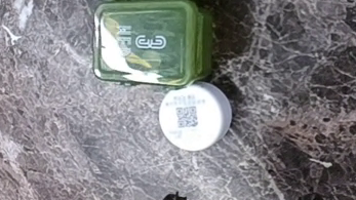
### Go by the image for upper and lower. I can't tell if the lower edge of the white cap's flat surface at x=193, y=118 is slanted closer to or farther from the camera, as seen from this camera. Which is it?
farther

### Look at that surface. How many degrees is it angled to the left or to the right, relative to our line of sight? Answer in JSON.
{"direction": "left", "degrees": 21}

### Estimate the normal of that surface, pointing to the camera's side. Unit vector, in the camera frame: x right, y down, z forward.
x=-0.39, y=0.11, z=-0.91

